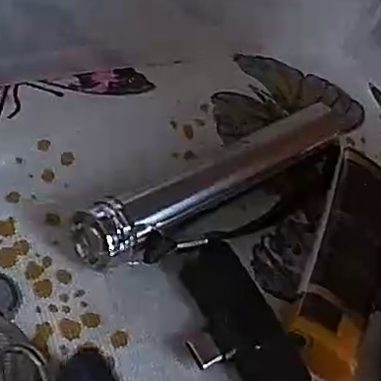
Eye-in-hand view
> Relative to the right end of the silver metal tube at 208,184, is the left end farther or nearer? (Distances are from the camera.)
Nearer
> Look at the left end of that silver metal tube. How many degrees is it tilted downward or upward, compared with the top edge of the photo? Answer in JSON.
{"direction": "down", "degrees": 28}
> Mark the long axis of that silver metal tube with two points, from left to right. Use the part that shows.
75,250 and 337,113
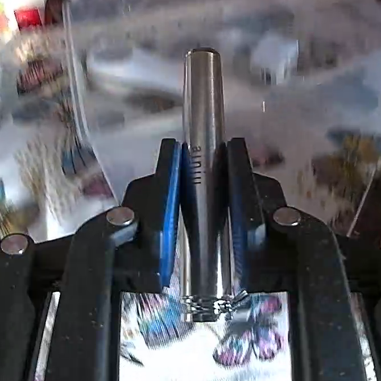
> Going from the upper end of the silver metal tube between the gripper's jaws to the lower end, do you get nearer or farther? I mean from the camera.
Nearer
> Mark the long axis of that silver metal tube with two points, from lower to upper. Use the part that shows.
207,321 and 204,49
